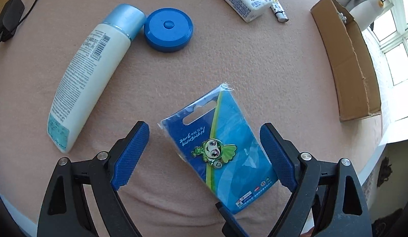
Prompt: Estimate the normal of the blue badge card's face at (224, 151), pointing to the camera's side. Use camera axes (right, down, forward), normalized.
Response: (0.19, 0.02, -0.98)

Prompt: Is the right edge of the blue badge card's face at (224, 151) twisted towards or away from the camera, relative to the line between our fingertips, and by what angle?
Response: Away by 10 deg

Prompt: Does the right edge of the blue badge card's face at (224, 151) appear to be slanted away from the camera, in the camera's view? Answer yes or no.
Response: Yes

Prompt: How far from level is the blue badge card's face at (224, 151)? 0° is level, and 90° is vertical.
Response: 8 deg

